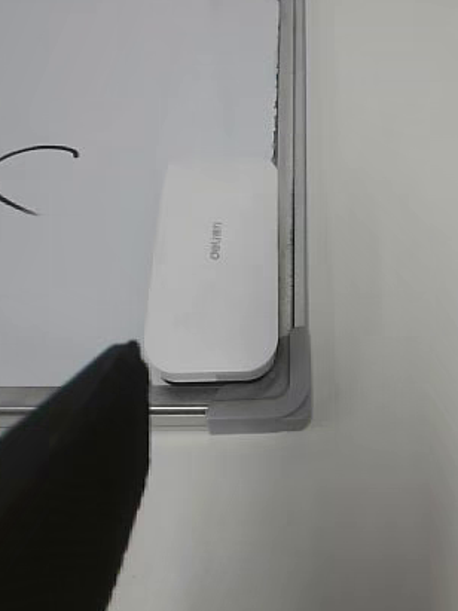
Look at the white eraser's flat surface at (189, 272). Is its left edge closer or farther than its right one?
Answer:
Farther.
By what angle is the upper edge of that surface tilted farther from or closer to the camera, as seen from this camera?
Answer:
40 degrees farther.
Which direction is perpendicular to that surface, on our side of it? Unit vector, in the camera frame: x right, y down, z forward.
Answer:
(-0.08, -0.60, -0.80)
